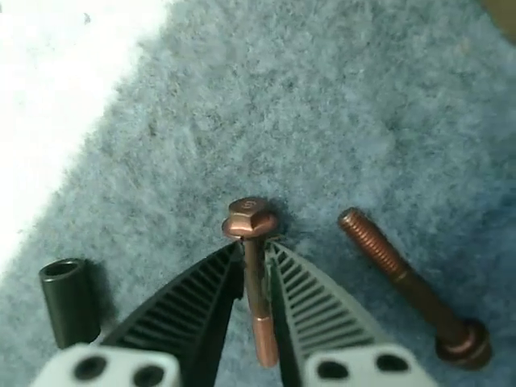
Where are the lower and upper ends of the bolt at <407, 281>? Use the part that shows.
<483, 366> and <345, 210>

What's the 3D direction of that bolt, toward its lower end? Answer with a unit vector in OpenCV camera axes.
(0.67, 0.74, 0.06)

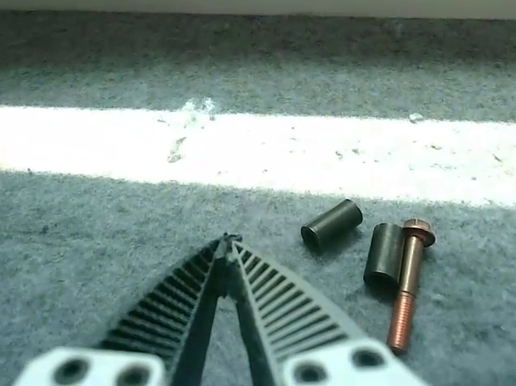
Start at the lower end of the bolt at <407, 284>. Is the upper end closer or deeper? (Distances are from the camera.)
deeper

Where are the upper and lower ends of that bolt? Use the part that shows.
<420, 219> and <394, 353>

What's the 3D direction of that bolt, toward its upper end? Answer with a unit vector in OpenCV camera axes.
(0.38, -0.78, 0.50)

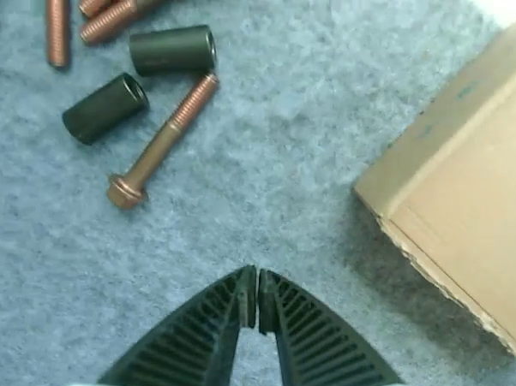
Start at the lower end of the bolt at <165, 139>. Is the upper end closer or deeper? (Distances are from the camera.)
closer

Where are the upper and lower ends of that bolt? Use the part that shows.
<215, 75> and <114, 203>

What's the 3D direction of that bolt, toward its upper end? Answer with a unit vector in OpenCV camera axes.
(0.64, -0.76, -0.13)

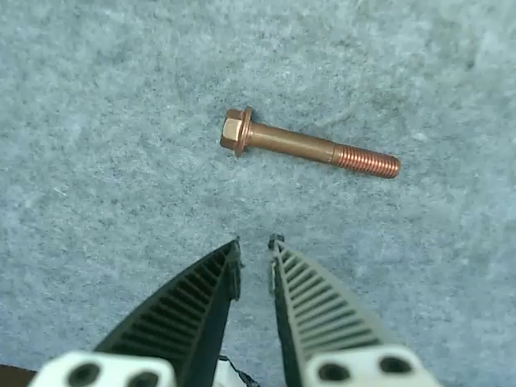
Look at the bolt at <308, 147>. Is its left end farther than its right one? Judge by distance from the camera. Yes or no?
no

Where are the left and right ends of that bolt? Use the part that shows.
<222, 126> and <399, 169>

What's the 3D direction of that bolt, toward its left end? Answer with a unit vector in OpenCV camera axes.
(-0.96, -0.21, -0.16)

